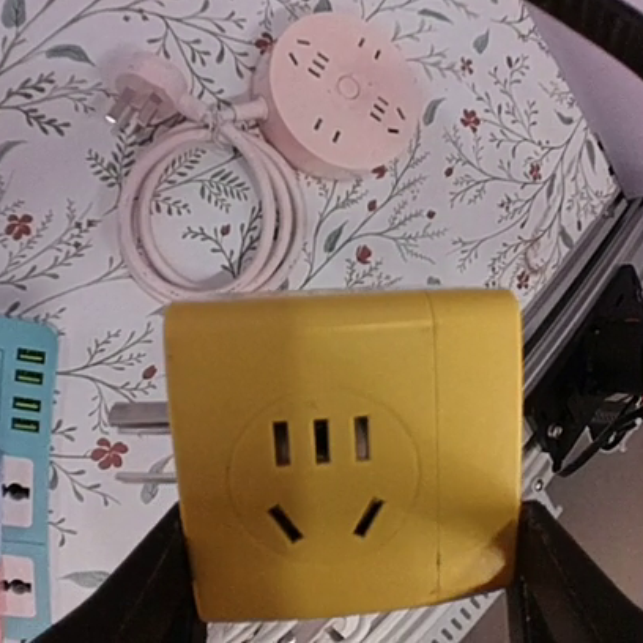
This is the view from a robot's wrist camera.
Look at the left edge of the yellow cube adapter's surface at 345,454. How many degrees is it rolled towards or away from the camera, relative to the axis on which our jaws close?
towards the camera by 7 degrees
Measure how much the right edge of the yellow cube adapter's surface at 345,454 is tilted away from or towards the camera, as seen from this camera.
away from the camera by 6 degrees
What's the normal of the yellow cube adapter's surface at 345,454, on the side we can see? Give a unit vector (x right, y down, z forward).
x=0.06, y=0.07, z=-1.00
